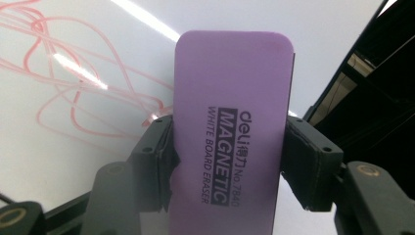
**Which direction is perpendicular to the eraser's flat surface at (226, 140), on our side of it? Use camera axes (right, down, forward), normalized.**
(-0.14, 0.13, -0.98)

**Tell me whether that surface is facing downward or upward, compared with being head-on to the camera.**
down

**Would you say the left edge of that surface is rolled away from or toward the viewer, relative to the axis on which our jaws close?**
away

